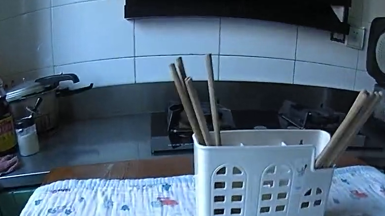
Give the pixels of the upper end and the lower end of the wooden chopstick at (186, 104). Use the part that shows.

(170, 63) and (202, 146)

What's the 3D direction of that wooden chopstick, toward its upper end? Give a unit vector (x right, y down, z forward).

(-0.34, -0.93, -0.12)

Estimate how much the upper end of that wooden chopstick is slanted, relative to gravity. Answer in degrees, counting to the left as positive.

20

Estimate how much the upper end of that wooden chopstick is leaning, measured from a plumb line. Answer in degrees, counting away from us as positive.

5

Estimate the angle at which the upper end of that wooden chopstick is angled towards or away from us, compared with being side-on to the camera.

6 degrees towards

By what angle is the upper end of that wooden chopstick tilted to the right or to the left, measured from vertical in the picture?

21 degrees left

